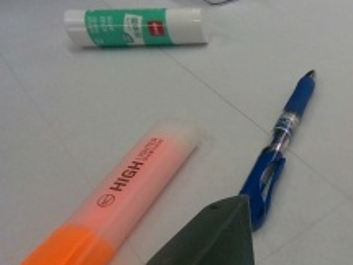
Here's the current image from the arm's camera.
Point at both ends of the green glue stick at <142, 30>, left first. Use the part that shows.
<66, 30> and <207, 30>

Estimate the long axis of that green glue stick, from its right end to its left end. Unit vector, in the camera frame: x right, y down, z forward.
(-0.95, 0.08, 0.30)

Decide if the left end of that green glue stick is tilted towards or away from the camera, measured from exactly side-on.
Away.

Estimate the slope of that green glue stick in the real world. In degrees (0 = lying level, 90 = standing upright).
1 deg.

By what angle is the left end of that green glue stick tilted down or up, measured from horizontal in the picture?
0 deg.

